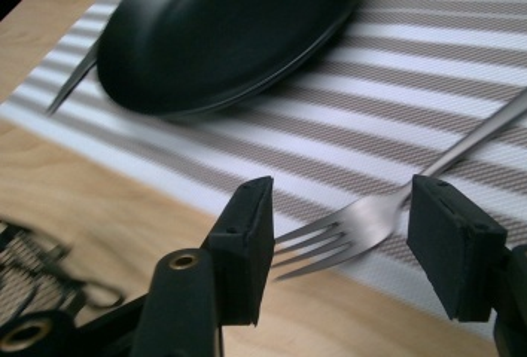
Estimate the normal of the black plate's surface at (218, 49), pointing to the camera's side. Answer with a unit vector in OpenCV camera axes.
[-0.42, -0.44, -0.79]
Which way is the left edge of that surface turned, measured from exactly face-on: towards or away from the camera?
Away from the camera
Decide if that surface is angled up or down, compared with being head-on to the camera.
Up
